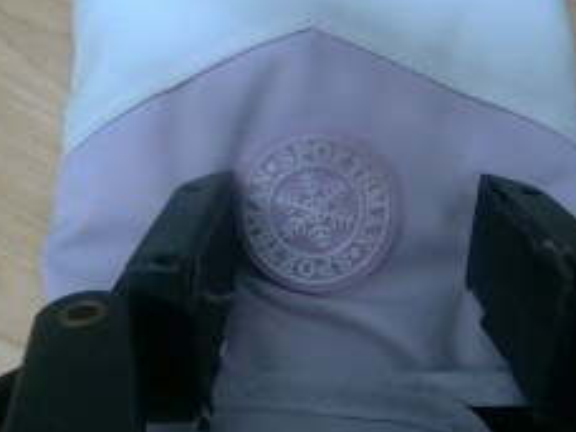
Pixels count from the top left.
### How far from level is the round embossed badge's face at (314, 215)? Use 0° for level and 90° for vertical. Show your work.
Normal (right, down, forward): (0.03, -0.08, -1.00)
Up: (-0.03, -0.31, -0.95)
Result: 14 deg

